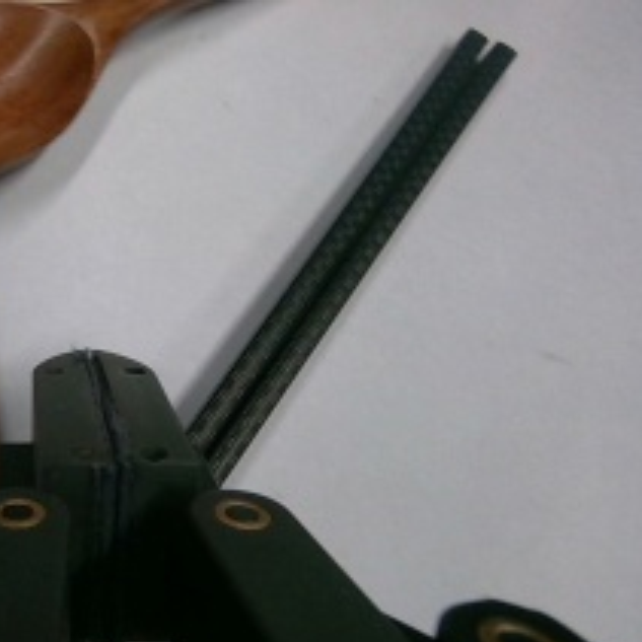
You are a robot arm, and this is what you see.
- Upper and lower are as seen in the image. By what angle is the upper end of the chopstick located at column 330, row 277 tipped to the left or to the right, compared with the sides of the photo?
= Right by 34 degrees
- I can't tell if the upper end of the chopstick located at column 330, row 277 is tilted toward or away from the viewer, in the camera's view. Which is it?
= Away
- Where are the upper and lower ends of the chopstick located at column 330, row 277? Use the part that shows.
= column 493, row 38 and column 199, row 468
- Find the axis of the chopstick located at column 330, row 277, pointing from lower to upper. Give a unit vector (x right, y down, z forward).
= (0.41, -0.67, 0.62)
